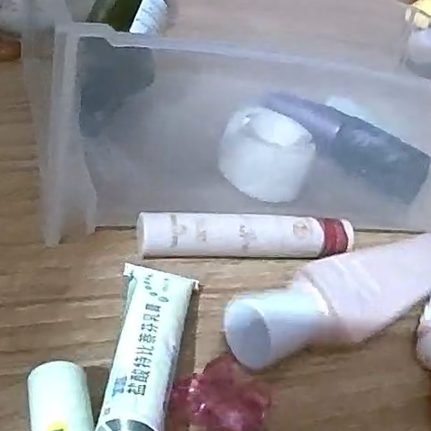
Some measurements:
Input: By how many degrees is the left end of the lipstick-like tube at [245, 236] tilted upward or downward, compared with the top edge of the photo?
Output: 2° up
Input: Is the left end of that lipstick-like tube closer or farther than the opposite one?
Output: Closer
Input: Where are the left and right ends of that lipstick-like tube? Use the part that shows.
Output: [135, 235] and [354, 241]
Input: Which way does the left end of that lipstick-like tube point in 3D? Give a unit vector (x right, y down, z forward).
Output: [-0.93, -0.02, -0.37]
